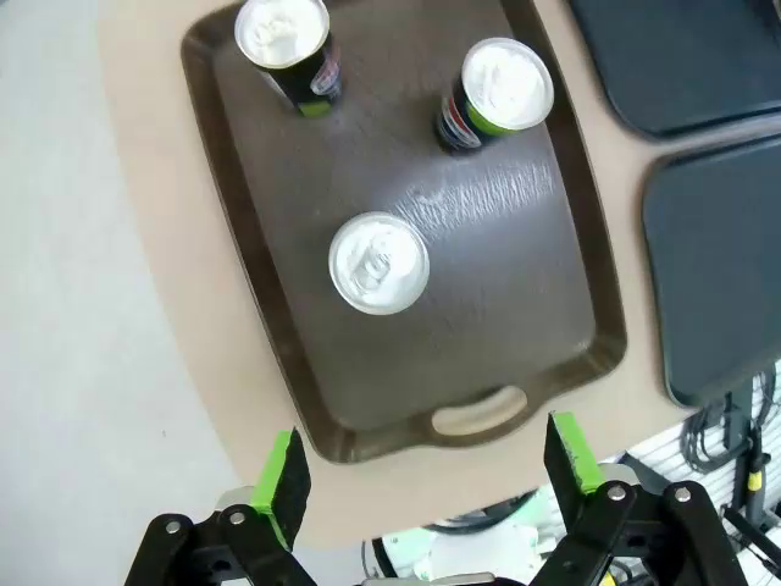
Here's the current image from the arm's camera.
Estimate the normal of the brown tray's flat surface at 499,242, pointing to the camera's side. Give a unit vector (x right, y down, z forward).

[0.05, 0.18, -0.98]

